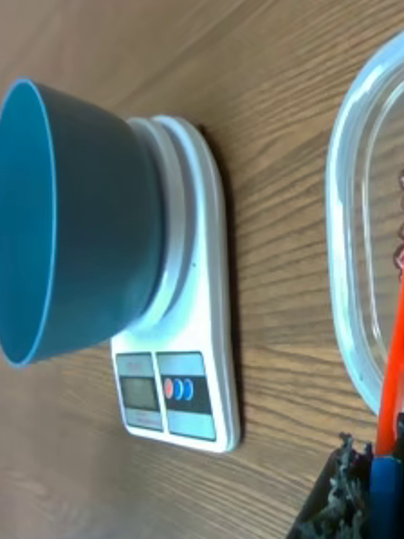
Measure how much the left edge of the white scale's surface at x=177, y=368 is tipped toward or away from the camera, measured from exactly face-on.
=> away by 65 degrees
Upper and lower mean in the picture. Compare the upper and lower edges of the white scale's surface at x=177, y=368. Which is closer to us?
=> upper
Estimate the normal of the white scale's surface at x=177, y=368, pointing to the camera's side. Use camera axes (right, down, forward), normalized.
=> [-0.88, 0.08, -0.47]
